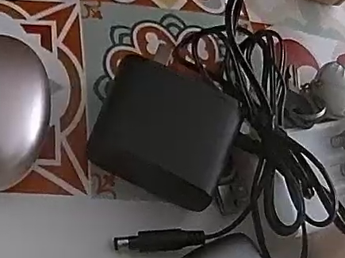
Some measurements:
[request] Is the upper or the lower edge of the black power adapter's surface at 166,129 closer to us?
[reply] Lower.
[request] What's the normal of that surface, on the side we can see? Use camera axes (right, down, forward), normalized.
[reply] x=0.21, y=-0.35, z=-0.91
